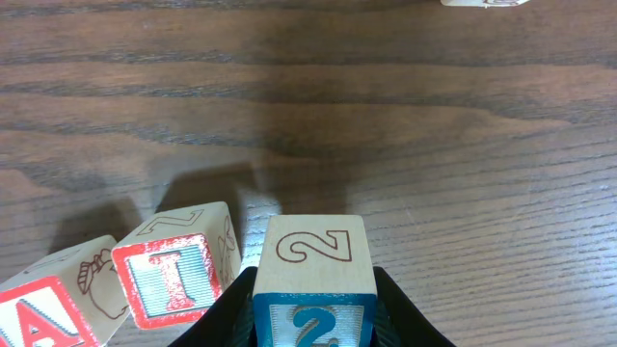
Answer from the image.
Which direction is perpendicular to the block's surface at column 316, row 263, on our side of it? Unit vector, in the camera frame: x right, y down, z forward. (-0.03, -0.88, -0.48)
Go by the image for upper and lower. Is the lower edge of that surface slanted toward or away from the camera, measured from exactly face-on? Toward the camera
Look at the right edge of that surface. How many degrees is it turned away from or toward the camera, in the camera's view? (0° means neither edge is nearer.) 1 deg toward the camera
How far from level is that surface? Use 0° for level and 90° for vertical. 74 deg
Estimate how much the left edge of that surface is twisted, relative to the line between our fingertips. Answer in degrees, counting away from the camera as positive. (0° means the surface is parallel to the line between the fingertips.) 2
